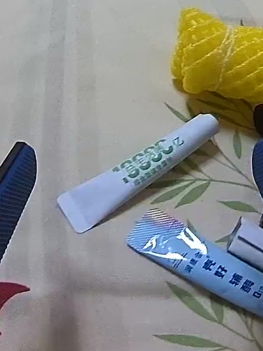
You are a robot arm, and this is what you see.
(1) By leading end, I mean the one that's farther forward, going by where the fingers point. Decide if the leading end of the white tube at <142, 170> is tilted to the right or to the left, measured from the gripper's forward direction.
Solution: Right.
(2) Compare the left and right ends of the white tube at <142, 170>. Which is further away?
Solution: Right.
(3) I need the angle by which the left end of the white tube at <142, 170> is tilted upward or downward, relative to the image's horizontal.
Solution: Down by 34 deg.
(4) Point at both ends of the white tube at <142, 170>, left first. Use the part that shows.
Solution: <66, 218> and <215, 118>
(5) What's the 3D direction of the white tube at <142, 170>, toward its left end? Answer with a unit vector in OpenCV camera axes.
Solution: x=-0.82, y=0.56, z=-0.10
